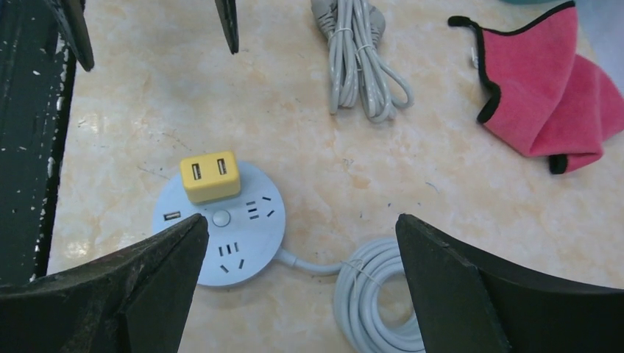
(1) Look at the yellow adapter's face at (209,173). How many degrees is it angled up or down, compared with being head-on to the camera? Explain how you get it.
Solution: Normal (right, down, forward): [0.20, -0.32, -0.93]
Result: Up by 19°.
